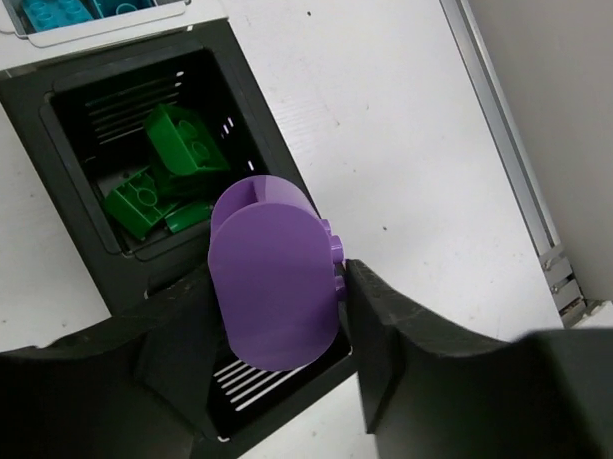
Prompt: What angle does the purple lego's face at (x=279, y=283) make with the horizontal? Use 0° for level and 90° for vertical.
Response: 28 degrees.

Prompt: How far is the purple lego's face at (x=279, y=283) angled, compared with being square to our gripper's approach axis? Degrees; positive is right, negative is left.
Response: 4

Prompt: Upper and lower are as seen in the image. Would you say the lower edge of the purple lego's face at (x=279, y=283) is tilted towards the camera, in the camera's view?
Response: No.

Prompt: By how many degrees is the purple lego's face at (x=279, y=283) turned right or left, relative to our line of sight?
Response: 1 degree right.

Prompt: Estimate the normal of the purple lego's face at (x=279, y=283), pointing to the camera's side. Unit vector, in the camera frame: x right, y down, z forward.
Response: (0.08, 0.30, -0.95)

